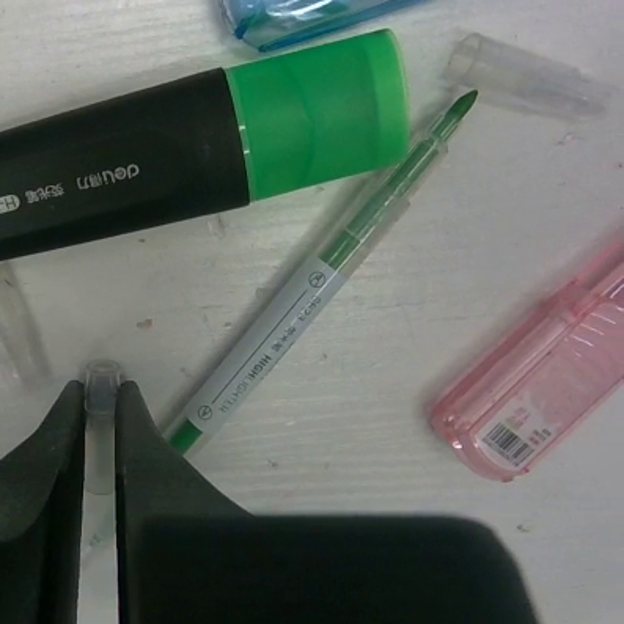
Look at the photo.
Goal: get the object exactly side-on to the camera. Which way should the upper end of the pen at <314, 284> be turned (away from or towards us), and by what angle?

0°

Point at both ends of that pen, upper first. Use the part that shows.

<477, 93> and <174, 446>

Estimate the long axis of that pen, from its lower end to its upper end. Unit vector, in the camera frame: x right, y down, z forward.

(0.64, -0.77, -0.04)

